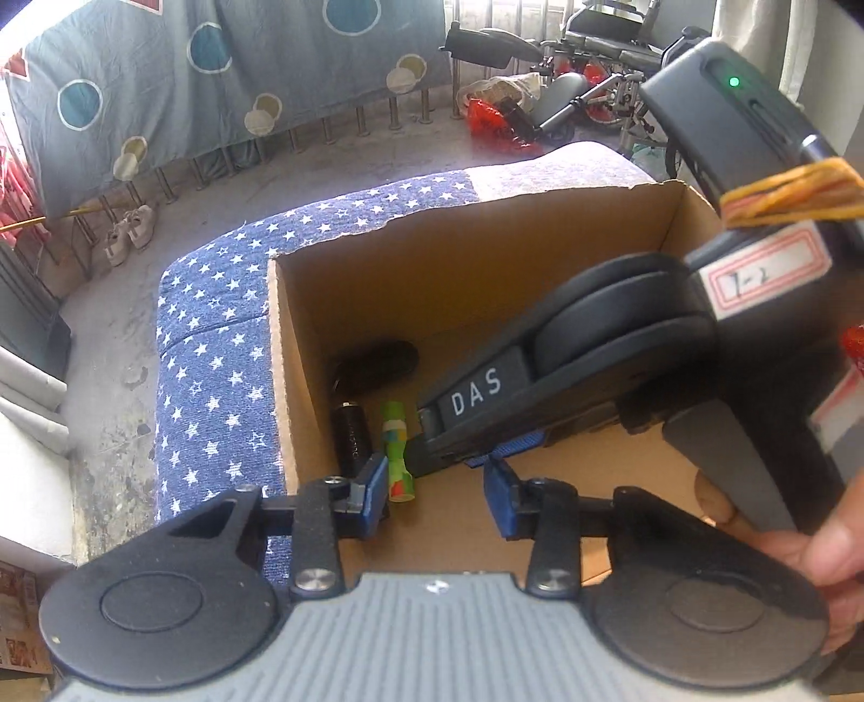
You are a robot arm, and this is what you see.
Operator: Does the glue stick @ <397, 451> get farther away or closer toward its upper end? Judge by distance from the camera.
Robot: farther away
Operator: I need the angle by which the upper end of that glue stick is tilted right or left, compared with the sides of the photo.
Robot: left by 8°
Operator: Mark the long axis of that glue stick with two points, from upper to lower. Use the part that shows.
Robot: <391, 400> and <404, 502>
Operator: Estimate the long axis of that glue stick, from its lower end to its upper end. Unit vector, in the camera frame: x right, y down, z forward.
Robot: [-0.16, -0.71, 0.69]
